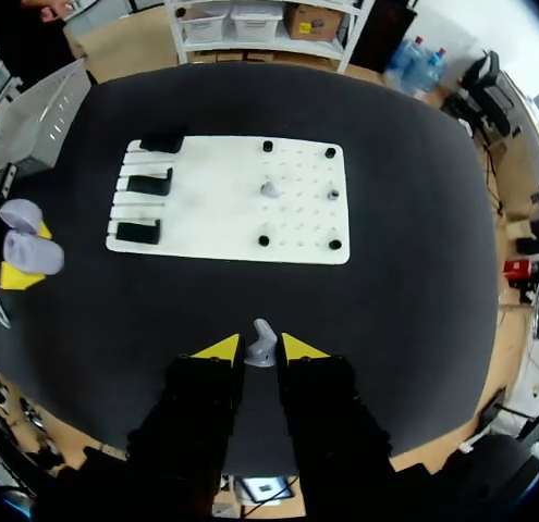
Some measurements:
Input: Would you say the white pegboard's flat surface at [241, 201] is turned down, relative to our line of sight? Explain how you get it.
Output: Normal (right, down, forward): (0.07, -0.08, -0.99)
Result: no
